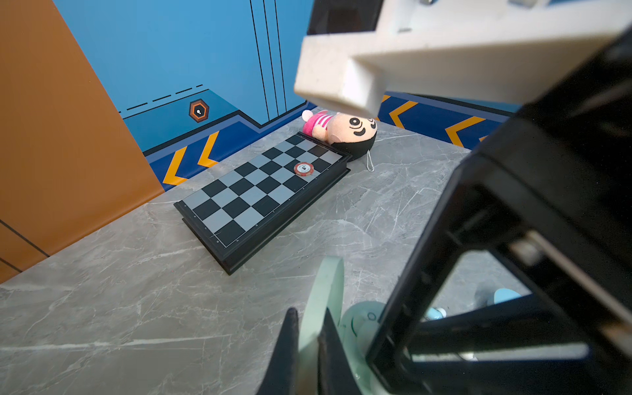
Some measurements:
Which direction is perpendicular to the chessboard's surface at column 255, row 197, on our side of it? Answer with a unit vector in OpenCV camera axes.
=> x=-0.01, y=-0.72, z=-0.69
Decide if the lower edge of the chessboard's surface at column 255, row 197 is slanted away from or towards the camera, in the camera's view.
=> towards the camera
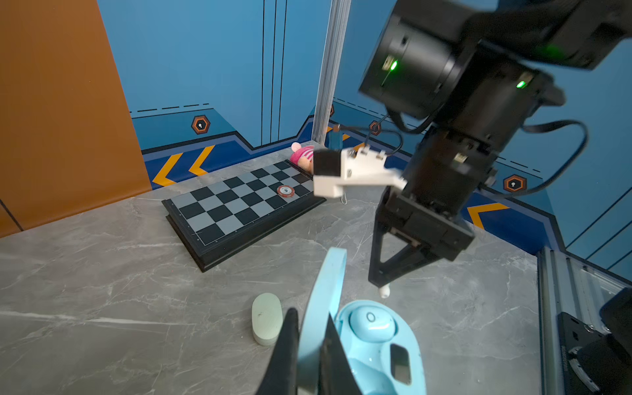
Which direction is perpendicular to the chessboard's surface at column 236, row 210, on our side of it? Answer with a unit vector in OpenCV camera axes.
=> x=0.16, y=-0.80, z=-0.58
